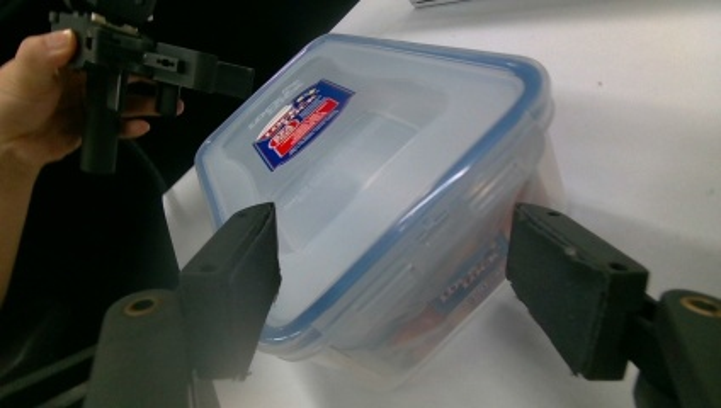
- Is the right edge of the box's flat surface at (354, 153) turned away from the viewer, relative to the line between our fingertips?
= No.
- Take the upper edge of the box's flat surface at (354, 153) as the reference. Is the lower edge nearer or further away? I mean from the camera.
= Nearer.
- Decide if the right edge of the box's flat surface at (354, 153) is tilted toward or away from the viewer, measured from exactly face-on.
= Toward.
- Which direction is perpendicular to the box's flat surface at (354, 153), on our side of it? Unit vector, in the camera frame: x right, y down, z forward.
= x=-0.54, y=-0.55, z=-0.63
